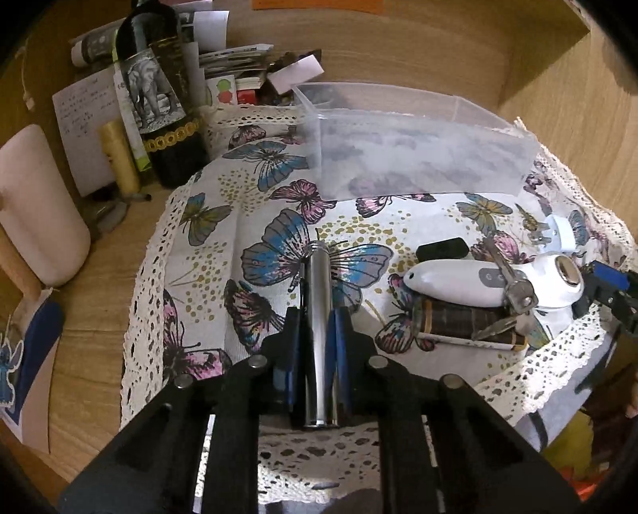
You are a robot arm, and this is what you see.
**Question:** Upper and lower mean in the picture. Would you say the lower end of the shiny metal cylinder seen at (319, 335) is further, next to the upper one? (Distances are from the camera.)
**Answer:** No

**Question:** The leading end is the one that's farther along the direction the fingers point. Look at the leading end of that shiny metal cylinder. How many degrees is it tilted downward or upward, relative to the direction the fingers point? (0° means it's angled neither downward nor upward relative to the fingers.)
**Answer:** 25° upward

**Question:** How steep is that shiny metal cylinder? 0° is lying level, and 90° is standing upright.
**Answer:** 9°

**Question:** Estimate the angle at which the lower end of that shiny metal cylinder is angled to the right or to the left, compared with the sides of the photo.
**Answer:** 2° to the right

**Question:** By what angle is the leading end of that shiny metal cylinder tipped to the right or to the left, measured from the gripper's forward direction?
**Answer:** 2° to the left

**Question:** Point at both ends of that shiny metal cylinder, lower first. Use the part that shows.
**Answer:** (323, 427) and (315, 241)

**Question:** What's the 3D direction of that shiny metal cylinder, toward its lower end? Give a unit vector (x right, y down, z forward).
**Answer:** [0.03, 0.65, -0.76]

